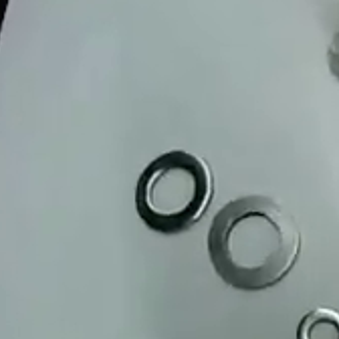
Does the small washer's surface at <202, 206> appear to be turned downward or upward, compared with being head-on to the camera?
up
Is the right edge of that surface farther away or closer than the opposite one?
closer
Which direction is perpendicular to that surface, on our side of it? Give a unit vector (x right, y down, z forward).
x=-0.40, y=-0.44, z=-0.80
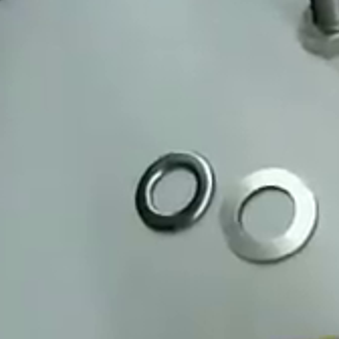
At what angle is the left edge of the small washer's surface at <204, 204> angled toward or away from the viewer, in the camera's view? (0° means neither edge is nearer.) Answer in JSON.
{"direction": "away", "degrees": 24}
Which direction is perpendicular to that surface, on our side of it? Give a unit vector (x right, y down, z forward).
x=-0.42, y=-0.54, z=-0.73
